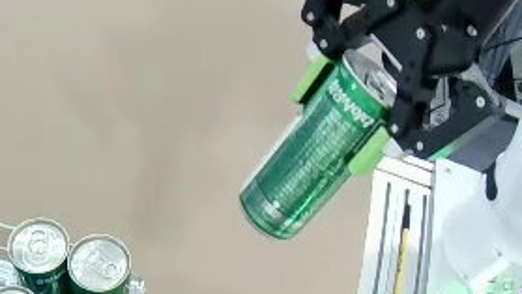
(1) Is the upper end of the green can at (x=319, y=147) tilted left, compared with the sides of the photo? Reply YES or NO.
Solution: NO
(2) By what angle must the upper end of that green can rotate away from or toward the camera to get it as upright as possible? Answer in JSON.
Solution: {"turn": "toward", "degrees": 20}
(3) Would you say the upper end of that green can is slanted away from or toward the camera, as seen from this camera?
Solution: Toward
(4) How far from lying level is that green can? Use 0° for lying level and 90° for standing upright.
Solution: 66°
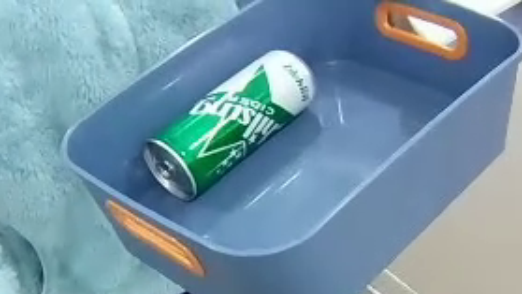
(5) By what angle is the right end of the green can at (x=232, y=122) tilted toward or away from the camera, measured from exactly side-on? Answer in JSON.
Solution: {"direction": "away", "degrees": 27}
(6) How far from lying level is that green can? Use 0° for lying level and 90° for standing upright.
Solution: 0°
